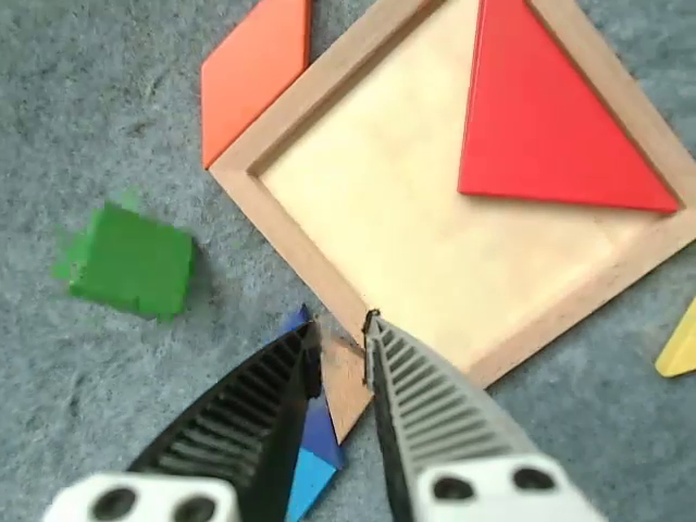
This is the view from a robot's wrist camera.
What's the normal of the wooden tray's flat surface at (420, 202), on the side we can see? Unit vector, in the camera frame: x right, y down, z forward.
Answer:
x=-0.12, y=0.20, z=-0.97
